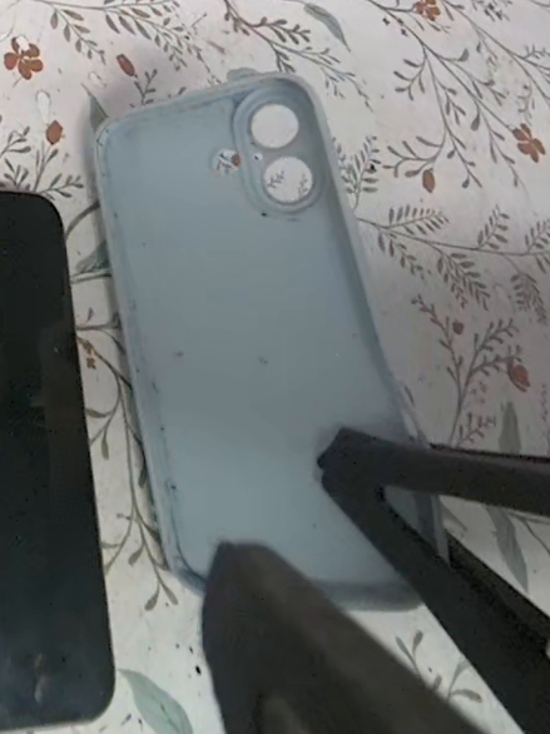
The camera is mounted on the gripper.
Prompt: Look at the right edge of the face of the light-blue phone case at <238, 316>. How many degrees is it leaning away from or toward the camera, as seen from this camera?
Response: 3 deg toward the camera

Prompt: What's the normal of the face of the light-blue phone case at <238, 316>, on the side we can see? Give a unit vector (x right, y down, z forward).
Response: (-0.03, 0.03, -1.00)

